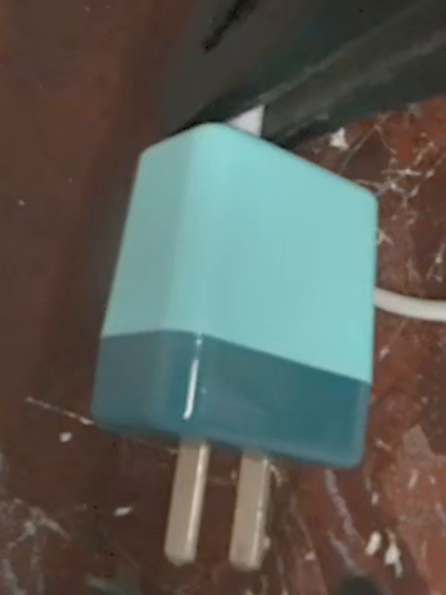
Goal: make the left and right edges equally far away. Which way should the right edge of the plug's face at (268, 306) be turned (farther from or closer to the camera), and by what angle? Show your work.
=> Normal (right, down, forward): (0.55, -0.16, -0.82)
Result: Turn it closer to the camera by 37 degrees.
